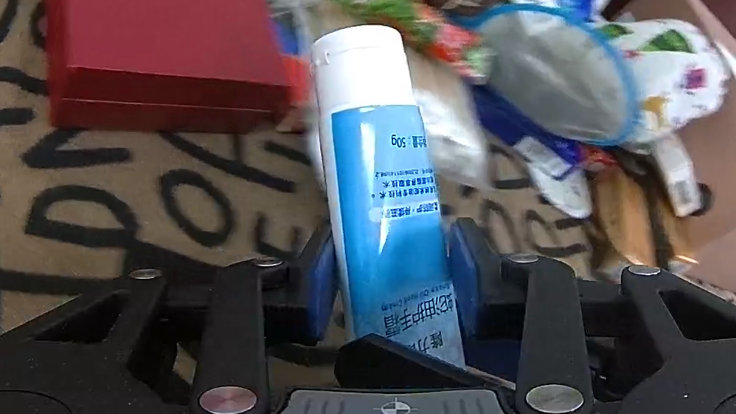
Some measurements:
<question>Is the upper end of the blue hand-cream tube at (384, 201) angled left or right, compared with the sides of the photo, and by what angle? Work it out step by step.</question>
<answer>Ends: upper (355, 26); lower (416, 374)
Result: left by 10°</answer>
